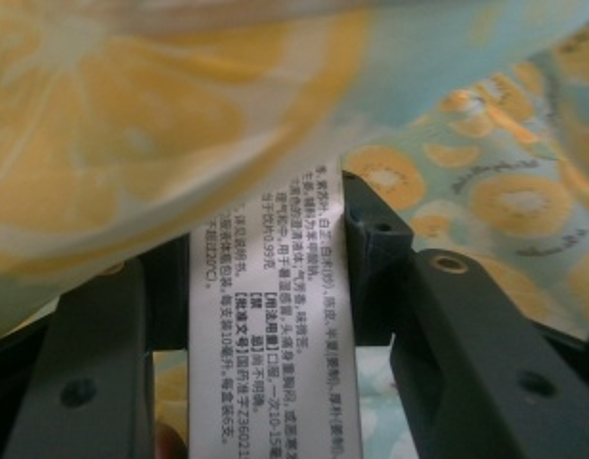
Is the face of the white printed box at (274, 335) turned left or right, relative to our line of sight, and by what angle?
6 degrees right
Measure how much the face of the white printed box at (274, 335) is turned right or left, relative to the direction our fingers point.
1 degree right
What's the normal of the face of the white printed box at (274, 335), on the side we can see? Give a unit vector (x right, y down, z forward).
(0.15, -0.28, -0.95)
